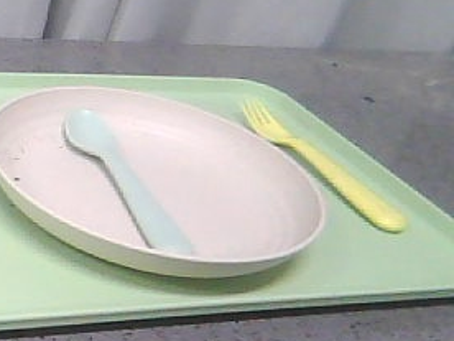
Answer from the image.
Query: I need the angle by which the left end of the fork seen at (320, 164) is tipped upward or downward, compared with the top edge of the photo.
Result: 38° up
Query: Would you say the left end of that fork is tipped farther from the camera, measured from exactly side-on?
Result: yes
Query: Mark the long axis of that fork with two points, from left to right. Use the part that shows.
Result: (242, 104) and (403, 228)
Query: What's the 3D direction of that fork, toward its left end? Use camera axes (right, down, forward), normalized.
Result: (-0.52, -0.50, 0.70)
